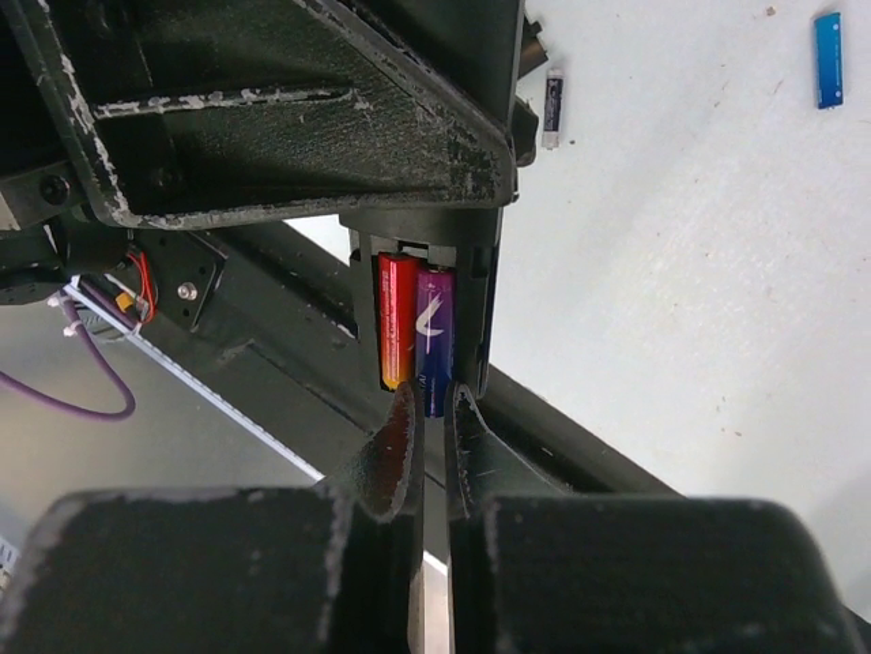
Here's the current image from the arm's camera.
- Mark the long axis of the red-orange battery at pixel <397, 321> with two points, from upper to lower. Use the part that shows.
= <396, 254> and <398, 388>
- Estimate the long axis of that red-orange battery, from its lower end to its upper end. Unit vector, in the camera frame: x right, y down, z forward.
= x=0.02, y=-0.86, z=-0.51
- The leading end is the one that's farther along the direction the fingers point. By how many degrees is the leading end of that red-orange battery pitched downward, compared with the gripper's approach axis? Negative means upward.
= -70
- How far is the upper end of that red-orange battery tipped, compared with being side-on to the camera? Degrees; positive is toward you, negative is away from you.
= 31
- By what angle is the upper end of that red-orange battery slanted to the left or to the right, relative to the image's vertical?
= 1° to the left
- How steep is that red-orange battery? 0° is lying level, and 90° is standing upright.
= 13°
